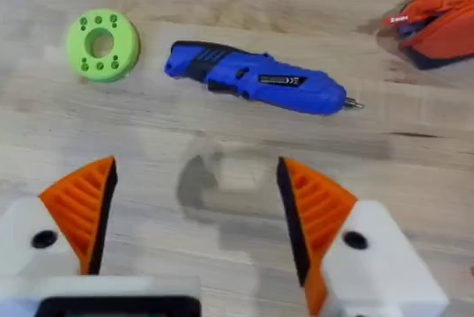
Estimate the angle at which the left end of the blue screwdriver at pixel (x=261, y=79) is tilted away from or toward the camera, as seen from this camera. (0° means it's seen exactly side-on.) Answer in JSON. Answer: {"direction": "away", "degrees": 1}
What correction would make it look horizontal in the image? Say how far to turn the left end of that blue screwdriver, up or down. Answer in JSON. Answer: {"turn": "down", "degrees": 16}
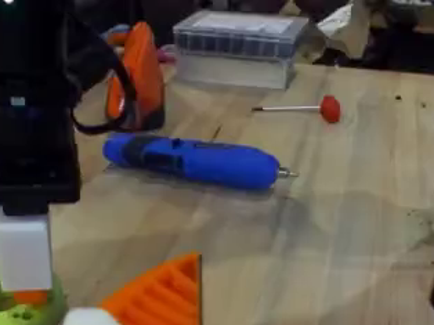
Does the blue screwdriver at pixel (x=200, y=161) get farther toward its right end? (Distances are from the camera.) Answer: nope
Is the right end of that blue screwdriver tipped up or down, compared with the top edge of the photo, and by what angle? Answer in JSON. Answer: {"direction": "down", "degrees": 10}
